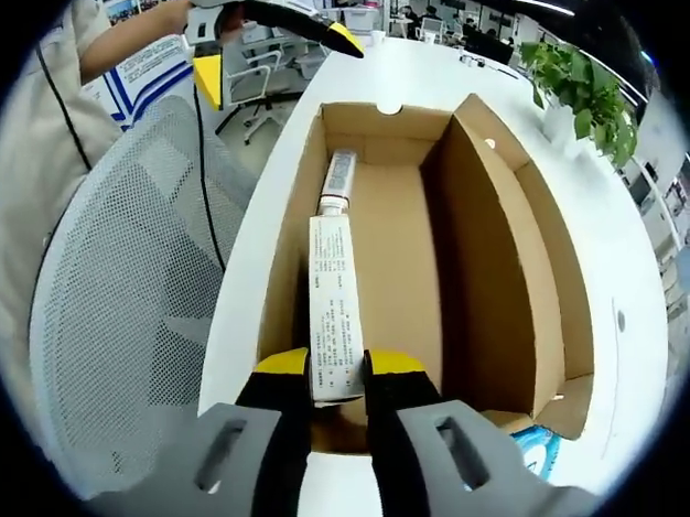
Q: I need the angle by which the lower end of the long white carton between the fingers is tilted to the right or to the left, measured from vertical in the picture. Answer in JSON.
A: {"direction": "right", "degrees": 3}
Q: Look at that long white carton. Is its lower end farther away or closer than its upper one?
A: Closer.
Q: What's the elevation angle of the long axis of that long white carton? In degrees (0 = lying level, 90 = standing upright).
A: 5 degrees.
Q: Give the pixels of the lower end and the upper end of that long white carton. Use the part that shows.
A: (338, 402) and (329, 216)
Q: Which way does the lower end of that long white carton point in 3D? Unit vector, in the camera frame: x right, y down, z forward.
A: (0.07, 0.84, -0.55)
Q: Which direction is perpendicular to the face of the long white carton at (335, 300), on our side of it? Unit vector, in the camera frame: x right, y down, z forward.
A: (0.03, -0.54, -0.84)
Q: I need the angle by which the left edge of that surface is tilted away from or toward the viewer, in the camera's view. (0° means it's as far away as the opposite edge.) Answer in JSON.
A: {"direction": "none", "degrees": 0}
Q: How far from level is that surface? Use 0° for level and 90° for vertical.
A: 6 degrees.
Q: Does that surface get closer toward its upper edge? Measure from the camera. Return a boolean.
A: False
